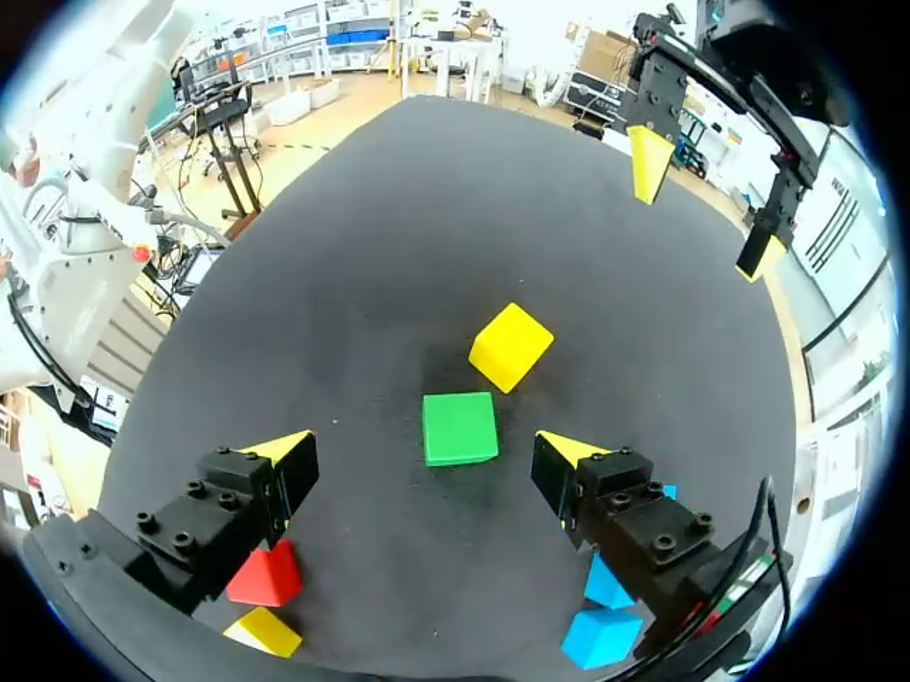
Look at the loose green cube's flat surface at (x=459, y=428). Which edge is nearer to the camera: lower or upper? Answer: lower
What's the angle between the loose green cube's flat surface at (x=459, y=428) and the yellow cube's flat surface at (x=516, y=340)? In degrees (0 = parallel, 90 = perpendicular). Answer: 5°
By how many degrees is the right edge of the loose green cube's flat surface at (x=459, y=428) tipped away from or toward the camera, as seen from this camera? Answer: 7° away
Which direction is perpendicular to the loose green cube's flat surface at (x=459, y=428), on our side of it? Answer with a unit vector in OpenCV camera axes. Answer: [0.11, -0.45, -0.88]
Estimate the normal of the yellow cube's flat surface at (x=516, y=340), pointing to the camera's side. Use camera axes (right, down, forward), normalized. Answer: [0.09, -0.38, -0.92]
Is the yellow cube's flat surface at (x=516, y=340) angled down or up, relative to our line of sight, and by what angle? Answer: 24° up
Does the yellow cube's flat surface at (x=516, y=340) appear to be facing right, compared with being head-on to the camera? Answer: yes
